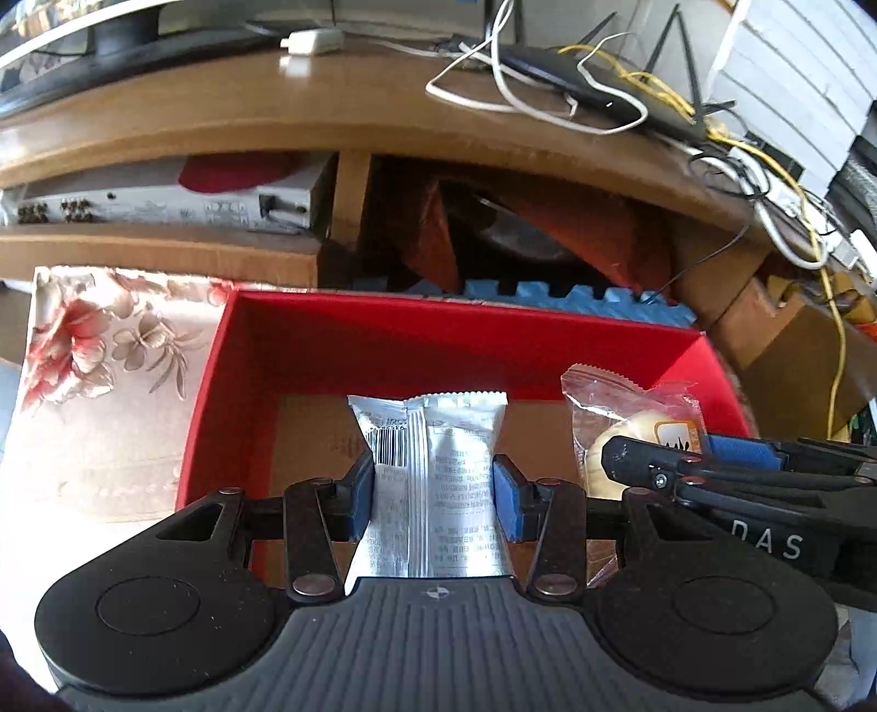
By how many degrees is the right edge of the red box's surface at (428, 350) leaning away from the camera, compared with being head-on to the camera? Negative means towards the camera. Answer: 8
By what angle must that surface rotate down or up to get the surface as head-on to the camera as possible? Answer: Turn it 43° up.
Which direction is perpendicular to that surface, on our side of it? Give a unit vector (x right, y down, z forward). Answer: x=0.12, y=0.69, z=-0.71
